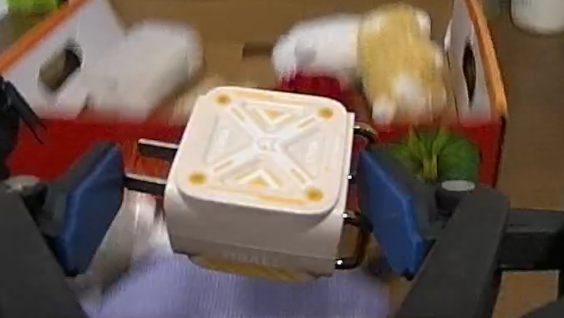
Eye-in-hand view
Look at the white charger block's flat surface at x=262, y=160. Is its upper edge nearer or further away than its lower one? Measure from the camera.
further away

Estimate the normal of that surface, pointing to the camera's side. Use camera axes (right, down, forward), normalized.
x=0.04, y=-0.63, z=-0.78

